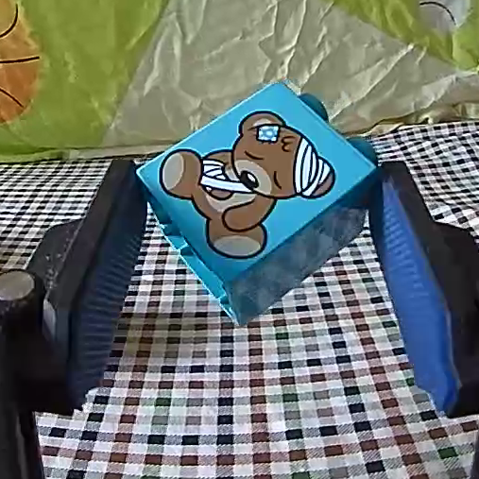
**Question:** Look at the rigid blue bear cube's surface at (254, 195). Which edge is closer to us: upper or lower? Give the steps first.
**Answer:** Normal (right, down, forward): (-0.08, -0.40, -0.91)
Result: the lower edge

